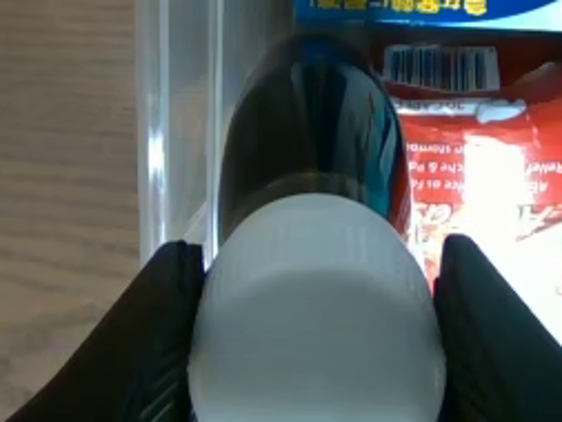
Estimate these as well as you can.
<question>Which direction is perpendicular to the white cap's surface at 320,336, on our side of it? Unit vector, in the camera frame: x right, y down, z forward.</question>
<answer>(0.05, 0.15, -0.99)</answer>
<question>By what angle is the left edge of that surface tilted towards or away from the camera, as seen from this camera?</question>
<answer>6° towards the camera</answer>
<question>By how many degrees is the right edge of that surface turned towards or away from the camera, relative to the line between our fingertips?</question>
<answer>4° away from the camera</answer>
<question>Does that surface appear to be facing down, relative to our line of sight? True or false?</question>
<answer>true</answer>
